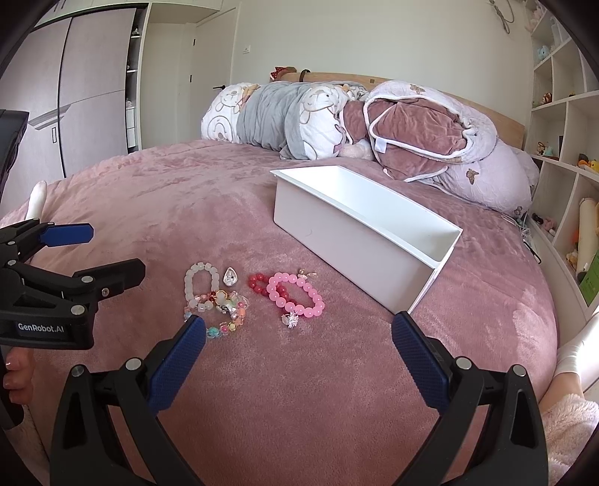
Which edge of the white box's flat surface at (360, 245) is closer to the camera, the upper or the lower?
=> the upper edge
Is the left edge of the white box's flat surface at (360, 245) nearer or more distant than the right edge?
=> more distant
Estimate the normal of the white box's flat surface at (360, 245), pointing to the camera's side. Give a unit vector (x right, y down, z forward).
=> x=-0.76, y=0.36, z=-0.54
